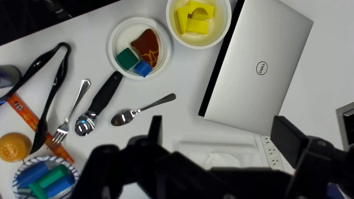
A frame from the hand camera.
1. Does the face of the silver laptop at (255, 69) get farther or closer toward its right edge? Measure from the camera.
farther
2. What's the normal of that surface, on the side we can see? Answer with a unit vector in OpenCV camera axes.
[0.19, 0.16, -0.97]
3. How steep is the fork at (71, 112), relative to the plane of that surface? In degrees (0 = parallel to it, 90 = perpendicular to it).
0 degrees
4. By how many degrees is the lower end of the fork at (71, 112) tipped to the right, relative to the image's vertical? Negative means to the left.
-27
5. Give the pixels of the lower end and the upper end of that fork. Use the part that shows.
(53, 149) and (88, 79)
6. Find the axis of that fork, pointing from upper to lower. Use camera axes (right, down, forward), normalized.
[-0.47, 0.88, 0.06]
